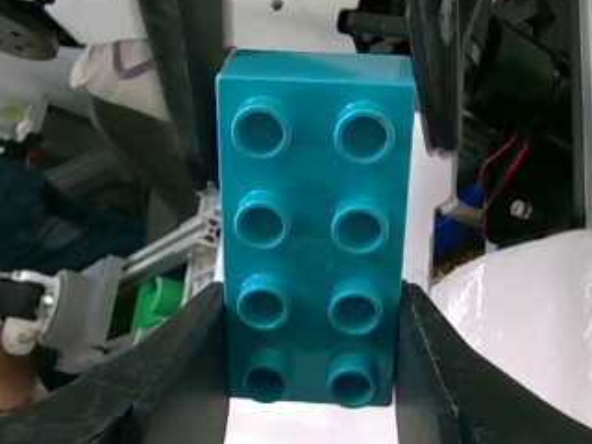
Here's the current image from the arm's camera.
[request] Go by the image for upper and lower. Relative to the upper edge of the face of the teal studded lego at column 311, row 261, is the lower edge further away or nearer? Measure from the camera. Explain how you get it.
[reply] Normal (right, down, forward): [-0.09, 0.41, -0.91]
Result: Further away
